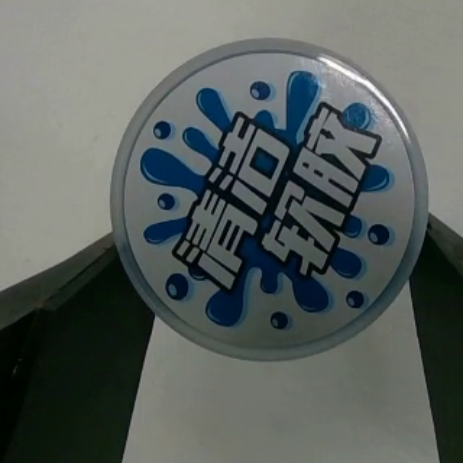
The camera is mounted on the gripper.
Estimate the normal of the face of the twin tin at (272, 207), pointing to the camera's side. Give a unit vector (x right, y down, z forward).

(-0.18, 0.11, -0.98)

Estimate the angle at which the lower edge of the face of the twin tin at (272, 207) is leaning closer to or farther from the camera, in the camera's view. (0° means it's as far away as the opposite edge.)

farther by 4°

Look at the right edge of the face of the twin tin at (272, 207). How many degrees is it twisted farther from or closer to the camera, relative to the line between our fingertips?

closer by 3°

